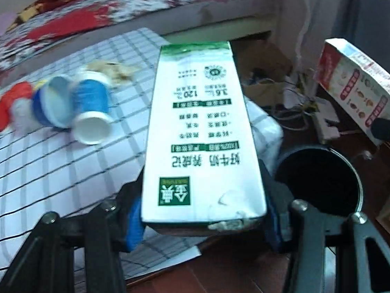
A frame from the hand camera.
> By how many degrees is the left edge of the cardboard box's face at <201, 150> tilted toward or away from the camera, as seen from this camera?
away from the camera by 4 degrees
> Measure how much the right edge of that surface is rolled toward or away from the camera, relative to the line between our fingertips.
toward the camera by 4 degrees
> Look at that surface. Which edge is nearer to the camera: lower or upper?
the lower edge
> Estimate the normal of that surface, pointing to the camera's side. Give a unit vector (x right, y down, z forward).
(-0.09, -0.48, -0.87)
